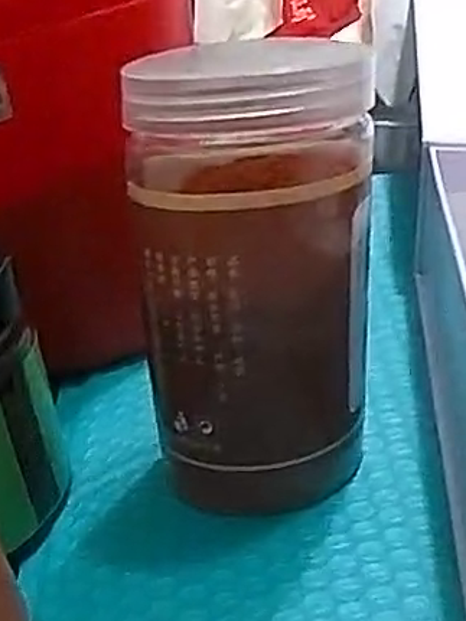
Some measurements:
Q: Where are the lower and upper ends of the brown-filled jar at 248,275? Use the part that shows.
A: 266,512 and 242,41
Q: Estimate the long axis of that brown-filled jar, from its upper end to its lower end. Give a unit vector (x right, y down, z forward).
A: x=0.09, y=0.93, z=0.37
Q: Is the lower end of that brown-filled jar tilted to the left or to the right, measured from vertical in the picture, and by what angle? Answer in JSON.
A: {"direction": "right", "degrees": 3}
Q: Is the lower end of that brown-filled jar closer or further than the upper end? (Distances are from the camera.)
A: further
